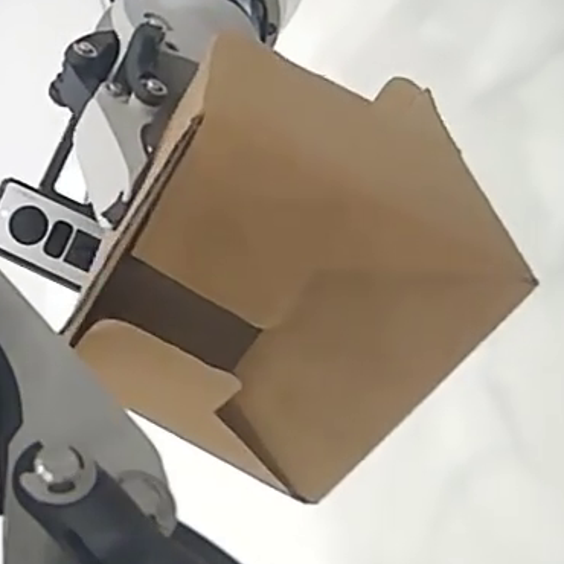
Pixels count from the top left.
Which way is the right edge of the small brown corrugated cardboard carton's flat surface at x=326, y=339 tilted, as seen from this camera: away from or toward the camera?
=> away from the camera
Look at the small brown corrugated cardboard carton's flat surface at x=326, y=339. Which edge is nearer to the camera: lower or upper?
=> the upper edge
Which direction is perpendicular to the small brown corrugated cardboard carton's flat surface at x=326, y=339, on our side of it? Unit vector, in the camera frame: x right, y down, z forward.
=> (0.11, 0.38, -0.92)
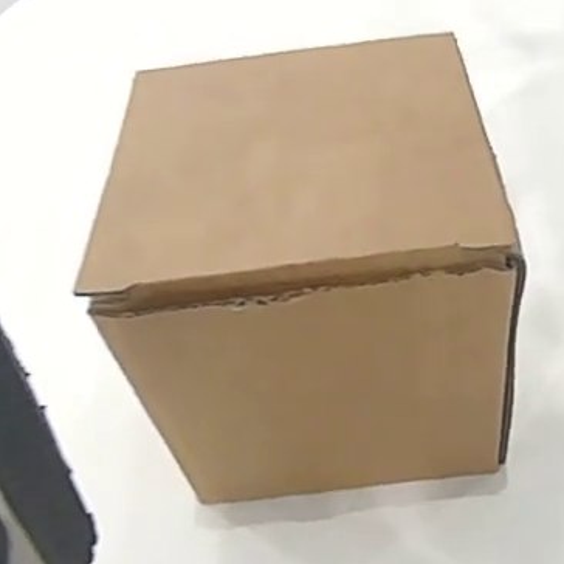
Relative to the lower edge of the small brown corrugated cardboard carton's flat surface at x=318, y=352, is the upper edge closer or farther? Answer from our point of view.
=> closer
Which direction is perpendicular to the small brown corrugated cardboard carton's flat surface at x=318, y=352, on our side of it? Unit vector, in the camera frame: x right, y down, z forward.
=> (0.00, 0.69, -0.72)
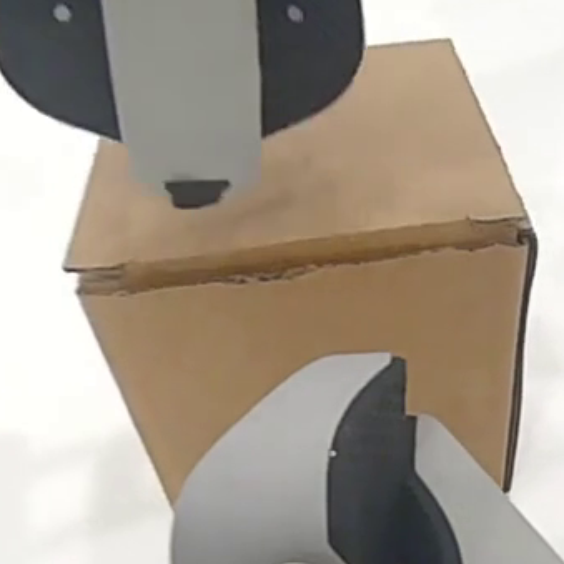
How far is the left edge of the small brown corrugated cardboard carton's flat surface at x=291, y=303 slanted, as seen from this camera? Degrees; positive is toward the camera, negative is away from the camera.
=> -1
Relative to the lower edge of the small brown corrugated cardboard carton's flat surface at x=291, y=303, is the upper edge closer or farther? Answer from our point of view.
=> closer
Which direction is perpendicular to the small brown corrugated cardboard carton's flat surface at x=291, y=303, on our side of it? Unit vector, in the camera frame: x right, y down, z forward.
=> (-0.02, 0.48, -0.88)
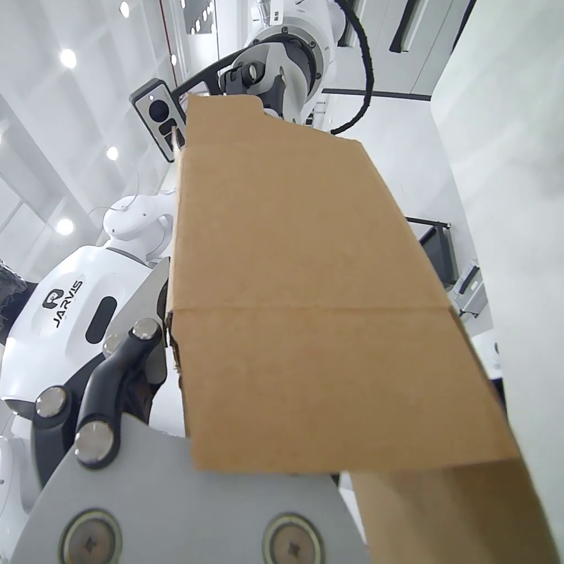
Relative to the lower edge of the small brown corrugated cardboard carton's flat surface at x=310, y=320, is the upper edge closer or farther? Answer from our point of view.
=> farther
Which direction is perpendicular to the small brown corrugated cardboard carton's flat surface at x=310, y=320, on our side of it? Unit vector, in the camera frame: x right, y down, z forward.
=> (0.17, -0.43, -0.89)
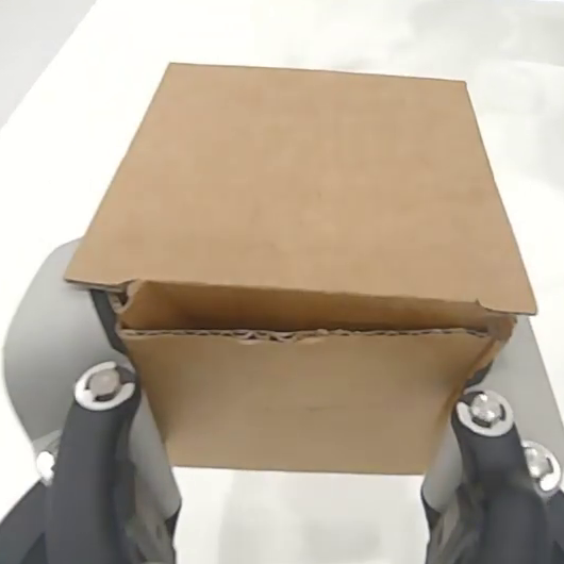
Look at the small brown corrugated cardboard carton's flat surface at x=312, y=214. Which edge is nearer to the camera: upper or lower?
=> the lower edge
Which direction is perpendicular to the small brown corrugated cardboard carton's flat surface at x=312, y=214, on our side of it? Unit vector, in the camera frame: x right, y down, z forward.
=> (0.00, -0.64, -0.77)
